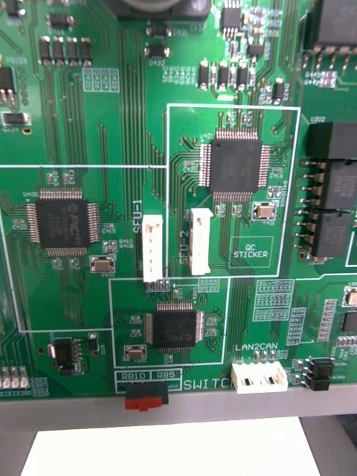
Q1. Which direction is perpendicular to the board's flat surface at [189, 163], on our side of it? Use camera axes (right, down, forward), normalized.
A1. [0.08, 0.31, -0.95]

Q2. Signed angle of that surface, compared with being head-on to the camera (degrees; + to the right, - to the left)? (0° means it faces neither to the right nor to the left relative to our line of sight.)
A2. 7

